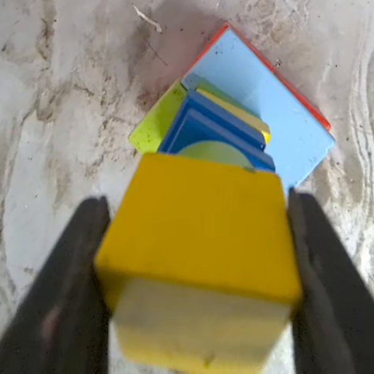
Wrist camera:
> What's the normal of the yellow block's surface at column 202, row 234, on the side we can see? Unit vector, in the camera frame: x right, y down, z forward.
(0.09, -0.76, -0.65)
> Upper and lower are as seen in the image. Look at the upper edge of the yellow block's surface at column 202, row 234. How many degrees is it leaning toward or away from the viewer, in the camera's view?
Away by 46°
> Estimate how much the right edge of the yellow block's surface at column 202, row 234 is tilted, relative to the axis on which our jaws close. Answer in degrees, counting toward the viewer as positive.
-6
